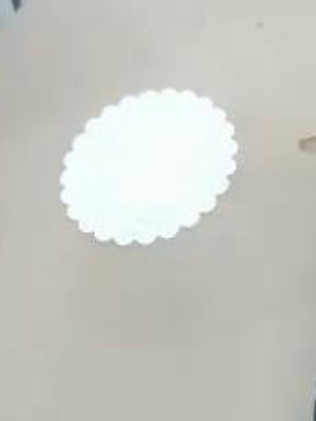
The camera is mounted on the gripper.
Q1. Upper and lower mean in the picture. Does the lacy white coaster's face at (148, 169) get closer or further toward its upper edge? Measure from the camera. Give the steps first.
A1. Normal (right, down, forward): (-0.24, -0.47, -0.85)
Result: further

